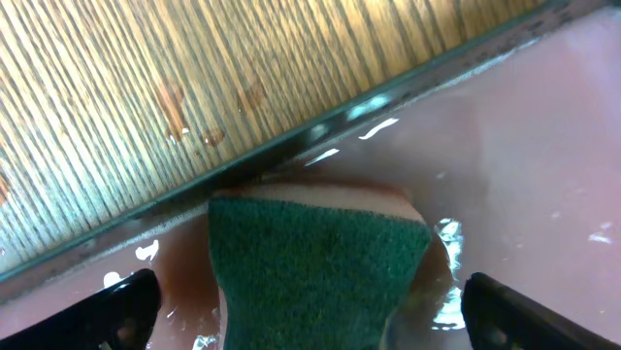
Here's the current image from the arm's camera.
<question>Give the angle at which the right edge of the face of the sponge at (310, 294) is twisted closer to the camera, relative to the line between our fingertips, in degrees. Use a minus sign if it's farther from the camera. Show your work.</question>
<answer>Normal (right, down, forward): x=-0.09, y=0.21, z=-0.97
Line between the fingertips: x=1.00, y=0.01, z=0.00
Result: 5</answer>
